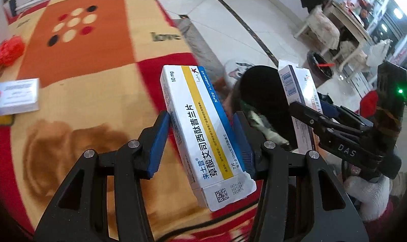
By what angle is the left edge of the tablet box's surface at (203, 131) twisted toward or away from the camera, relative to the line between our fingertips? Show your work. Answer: Normal (right, down, forward): (0.32, -0.38, -0.87)
Line between the fingertips: (1.00, 0.00, 0.03)
Result: 17° toward the camera.
